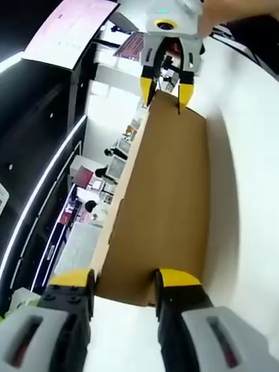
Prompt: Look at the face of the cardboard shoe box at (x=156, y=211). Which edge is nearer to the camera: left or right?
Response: left

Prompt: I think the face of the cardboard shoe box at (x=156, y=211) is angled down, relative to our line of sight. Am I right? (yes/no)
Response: no

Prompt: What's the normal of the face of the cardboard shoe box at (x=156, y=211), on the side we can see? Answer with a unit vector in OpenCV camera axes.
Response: x=0.40, y=-0.43, z=-0.81

